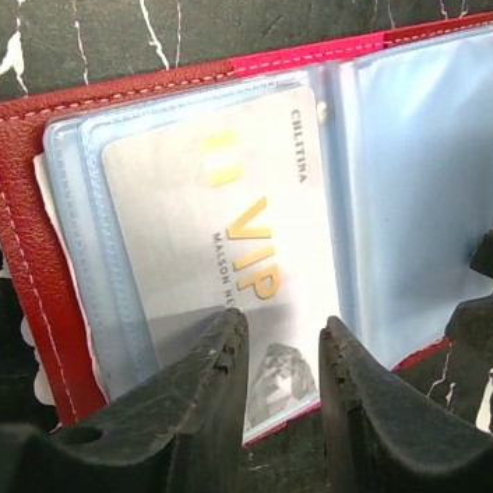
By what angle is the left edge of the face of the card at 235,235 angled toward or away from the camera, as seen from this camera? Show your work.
Normal (right, down, forward): (0.50, 0.27, -0.82)
Result: 30 degrees toward
